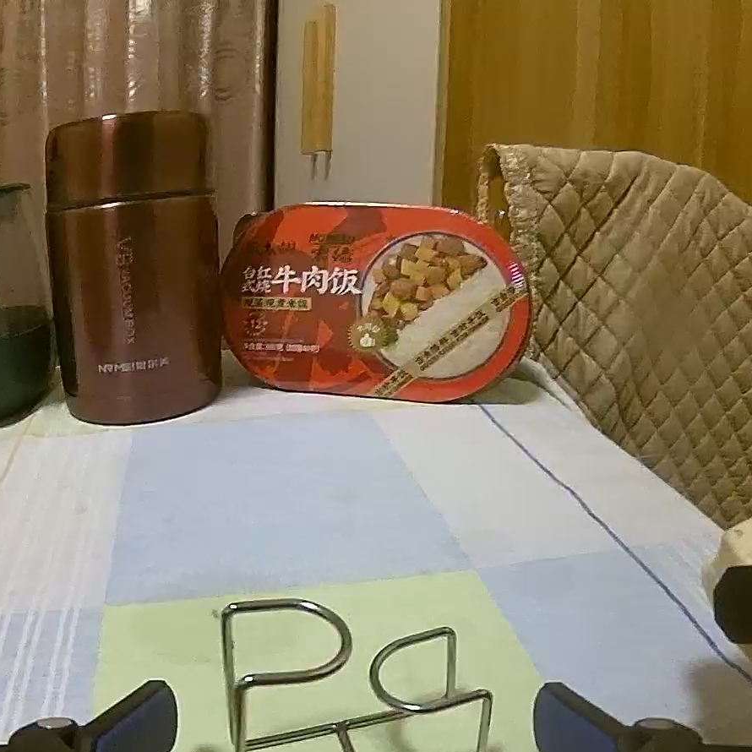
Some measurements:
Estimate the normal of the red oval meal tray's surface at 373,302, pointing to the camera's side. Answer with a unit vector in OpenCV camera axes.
x=-0.14, y=0.02, z=-0.99
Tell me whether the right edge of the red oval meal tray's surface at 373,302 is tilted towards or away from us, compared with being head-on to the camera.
Towards.
